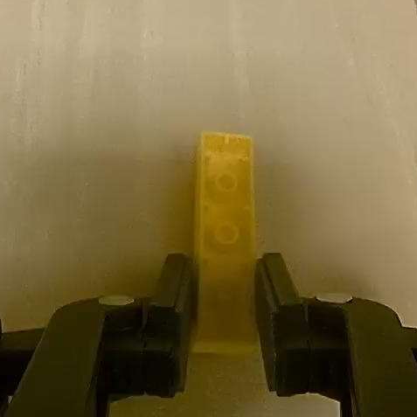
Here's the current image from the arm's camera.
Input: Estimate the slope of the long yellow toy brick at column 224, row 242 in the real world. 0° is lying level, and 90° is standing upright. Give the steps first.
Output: Ends: lower column 226, row 352; upper column 221, row 132
Axis, upper to lower (right, down, forward): (0.00, 0.77, -0.63)
Up: (0.35, -0.42, -0.84)
Result: 12°
